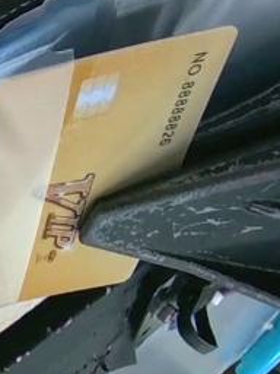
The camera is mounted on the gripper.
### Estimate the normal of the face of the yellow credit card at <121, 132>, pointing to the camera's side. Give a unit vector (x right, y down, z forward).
[0.39, 0.72, -0.58]

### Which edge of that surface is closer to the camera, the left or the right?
the left edge

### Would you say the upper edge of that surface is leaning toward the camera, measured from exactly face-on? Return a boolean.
true

